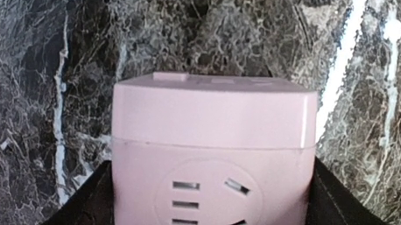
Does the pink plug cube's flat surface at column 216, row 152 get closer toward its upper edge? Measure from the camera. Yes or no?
yes
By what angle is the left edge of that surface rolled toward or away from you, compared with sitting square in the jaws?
0 degrees
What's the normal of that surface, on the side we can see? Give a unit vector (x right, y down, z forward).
x=-0.04, y=0.19, z=-0.98
